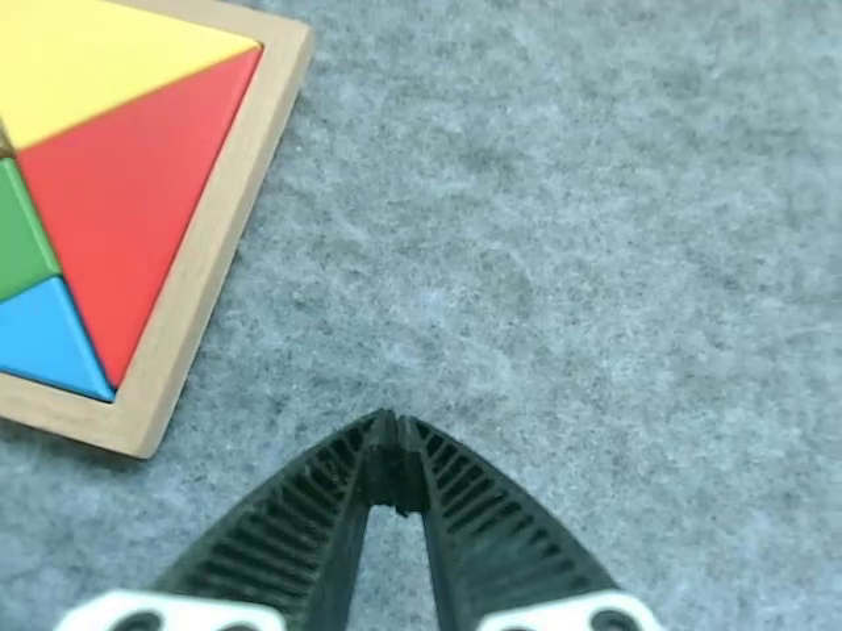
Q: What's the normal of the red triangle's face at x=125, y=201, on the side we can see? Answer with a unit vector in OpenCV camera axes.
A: (0.03, -0.22, -0.97)
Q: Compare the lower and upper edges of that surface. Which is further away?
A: upper
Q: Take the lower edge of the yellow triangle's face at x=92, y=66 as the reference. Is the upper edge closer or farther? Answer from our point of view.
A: farther
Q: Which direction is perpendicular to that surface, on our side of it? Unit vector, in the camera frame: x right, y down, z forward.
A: (0.02, -0.24, -0.97)
